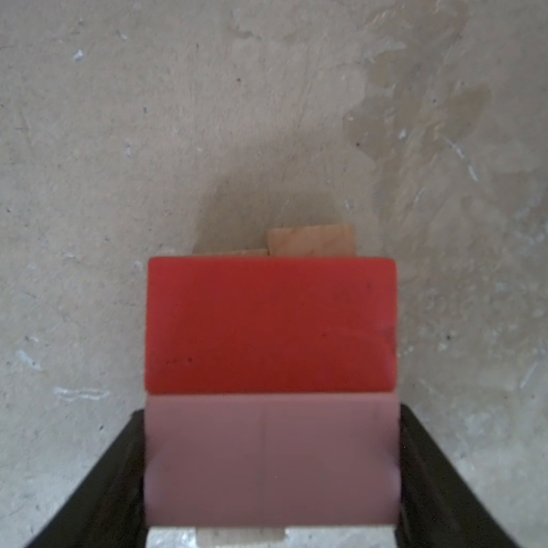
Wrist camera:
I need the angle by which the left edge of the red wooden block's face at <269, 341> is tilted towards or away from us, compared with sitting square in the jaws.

towards by 1 degree

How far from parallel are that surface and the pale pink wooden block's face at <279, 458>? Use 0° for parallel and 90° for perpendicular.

2 degrees

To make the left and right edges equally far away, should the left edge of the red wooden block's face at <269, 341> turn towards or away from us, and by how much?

turn it away from us by 2 degrees

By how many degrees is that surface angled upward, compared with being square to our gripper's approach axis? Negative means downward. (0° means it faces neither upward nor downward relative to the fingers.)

31

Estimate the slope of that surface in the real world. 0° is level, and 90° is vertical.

2 degrees

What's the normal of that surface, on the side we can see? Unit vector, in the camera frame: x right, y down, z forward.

(0.05, 0.04, -1.00)

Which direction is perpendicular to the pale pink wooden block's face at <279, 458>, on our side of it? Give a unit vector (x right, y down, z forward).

(0.05, 0.00, -1.00)

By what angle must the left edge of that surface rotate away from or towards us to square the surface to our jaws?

turn it away from us by 1 degree

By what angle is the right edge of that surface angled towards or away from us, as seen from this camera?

away by 4 degrees

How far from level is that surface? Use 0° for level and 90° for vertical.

5 degrees

